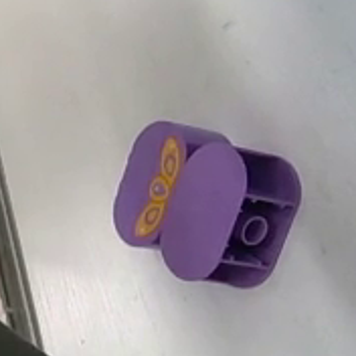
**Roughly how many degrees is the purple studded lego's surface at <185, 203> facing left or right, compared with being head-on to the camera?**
Left by 47°

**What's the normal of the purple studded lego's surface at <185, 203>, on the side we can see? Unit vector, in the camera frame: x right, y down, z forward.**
[-0.73, -0.15, -0.67]

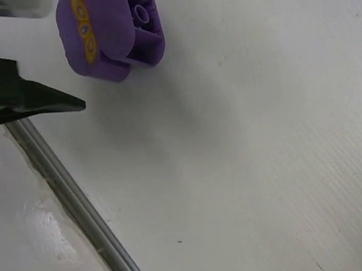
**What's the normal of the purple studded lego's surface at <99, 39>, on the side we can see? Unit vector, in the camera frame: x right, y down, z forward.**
[-0.64, -0.03, -0.77]

